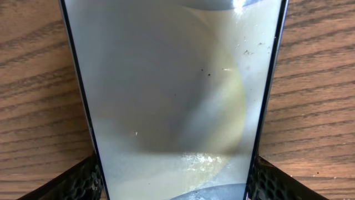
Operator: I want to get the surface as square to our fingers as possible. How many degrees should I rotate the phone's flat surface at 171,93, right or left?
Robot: Turn it right by 2 degrees.
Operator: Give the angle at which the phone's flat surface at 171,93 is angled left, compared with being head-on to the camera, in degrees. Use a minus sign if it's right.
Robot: 4
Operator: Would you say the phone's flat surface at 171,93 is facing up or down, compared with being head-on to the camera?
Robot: Down.
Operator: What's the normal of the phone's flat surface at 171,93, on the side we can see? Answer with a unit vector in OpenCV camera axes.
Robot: [-0.04, 0.40, -0.91]
